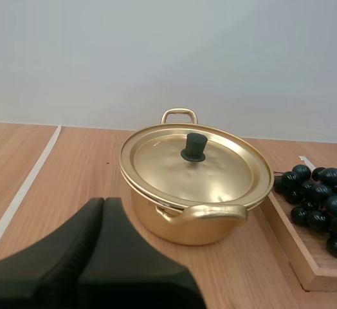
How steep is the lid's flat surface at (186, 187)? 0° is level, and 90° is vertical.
2 deg
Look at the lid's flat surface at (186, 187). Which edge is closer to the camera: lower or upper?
lower
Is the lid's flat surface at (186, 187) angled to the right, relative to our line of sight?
yes
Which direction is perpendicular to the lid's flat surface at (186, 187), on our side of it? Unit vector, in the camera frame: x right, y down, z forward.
x=0.10, y=-0.84, z=-0.53
